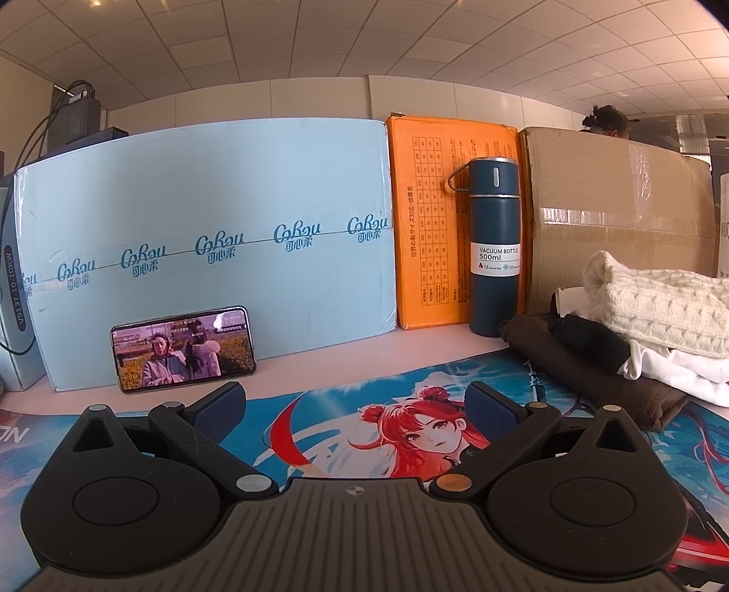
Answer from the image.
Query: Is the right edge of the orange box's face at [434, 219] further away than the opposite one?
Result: yes
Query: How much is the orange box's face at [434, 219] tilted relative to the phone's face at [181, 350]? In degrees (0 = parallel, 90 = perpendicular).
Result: 20 degrees
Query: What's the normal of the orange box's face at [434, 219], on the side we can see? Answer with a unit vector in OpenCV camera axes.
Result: (0.16, 0.20, -0.97)
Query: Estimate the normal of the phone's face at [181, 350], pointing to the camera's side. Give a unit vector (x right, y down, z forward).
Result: (0.35, -0.08, -0.93)
